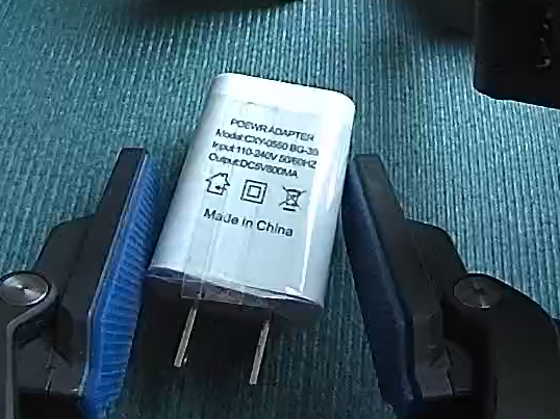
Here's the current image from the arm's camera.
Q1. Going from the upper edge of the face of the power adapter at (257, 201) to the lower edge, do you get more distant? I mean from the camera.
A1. no

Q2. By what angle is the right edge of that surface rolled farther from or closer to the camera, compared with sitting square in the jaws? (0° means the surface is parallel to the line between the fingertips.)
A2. farther by 1°

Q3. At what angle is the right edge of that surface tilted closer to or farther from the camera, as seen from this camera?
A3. farther by 3°

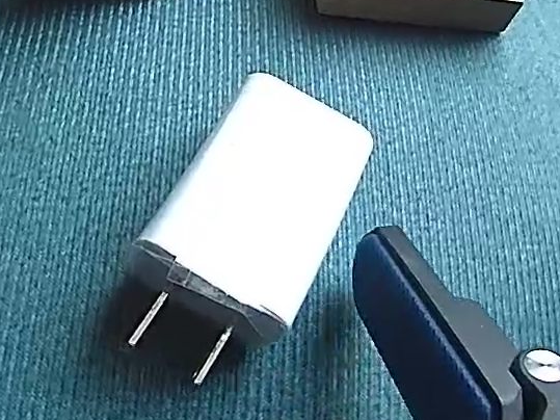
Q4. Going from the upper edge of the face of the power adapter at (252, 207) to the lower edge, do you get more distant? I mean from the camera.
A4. no

